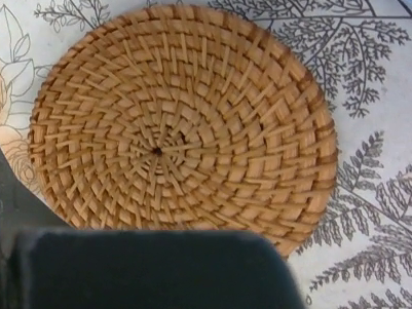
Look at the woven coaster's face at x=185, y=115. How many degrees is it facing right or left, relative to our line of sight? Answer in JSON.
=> {"direction": "left", "degrees": 2}
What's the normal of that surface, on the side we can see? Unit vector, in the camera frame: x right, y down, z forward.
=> x=0.00, y=0.15, z=-0.99
